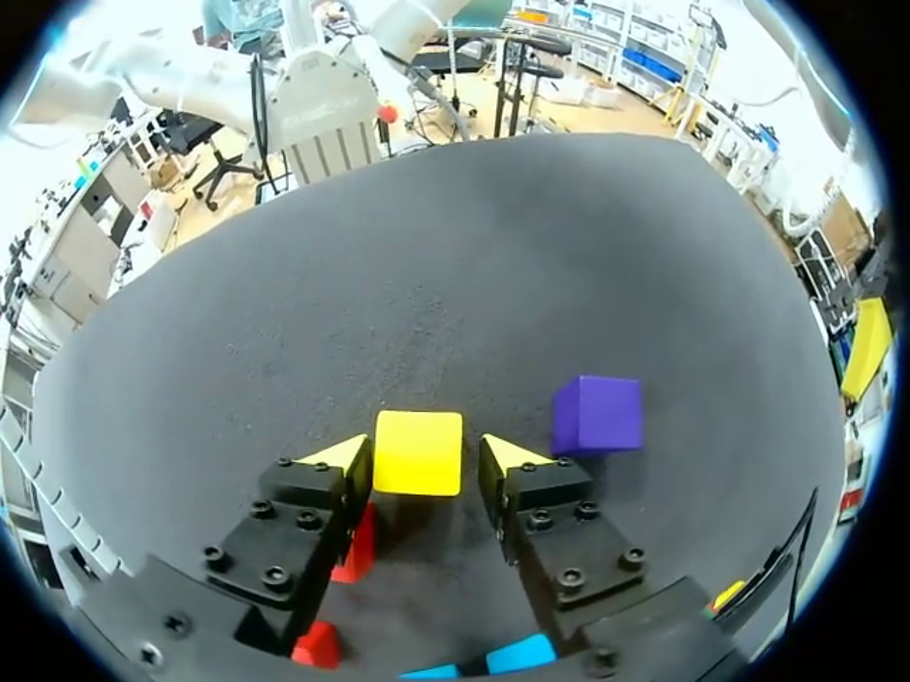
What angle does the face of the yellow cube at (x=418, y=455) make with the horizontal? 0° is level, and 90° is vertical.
1 deg
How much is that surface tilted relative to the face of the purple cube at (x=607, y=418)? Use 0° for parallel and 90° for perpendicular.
2 deg
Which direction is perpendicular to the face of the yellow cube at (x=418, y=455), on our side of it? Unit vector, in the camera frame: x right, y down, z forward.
[0.04, -0.38, -0.92]
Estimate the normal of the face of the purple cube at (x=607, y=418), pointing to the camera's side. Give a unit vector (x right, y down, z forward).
[0.03, -0.40, -0.91]
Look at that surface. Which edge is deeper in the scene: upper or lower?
The upper edge
